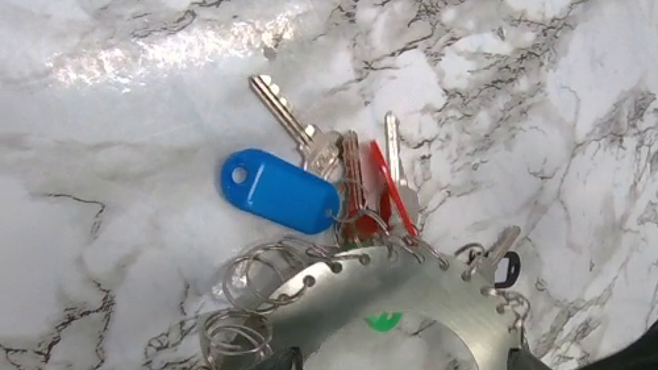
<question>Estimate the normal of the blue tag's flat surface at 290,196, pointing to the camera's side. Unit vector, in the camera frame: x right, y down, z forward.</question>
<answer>x=0.55, y=0.08, z=-0.83</answer>
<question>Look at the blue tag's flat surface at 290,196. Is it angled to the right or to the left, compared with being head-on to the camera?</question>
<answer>To the right</answer>
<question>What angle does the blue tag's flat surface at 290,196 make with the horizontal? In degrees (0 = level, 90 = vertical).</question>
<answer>4 degrees</answer>
